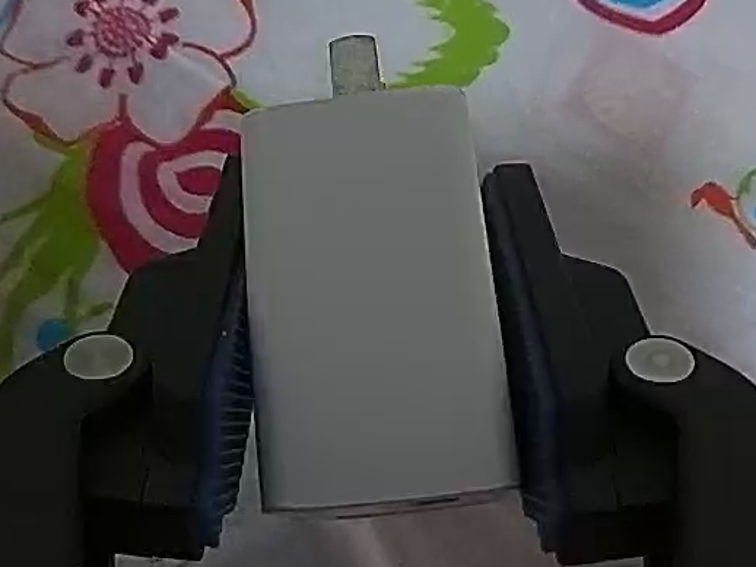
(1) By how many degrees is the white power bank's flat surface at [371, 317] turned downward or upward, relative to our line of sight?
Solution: Up by 10 degrees
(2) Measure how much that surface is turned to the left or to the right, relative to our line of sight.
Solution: Left by 8 degrees
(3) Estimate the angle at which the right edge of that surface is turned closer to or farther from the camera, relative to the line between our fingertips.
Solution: Closer by 8 degrees
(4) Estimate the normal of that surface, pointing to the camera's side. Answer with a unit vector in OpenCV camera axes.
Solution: x=-0.13, y=-0.22, z=-0.97
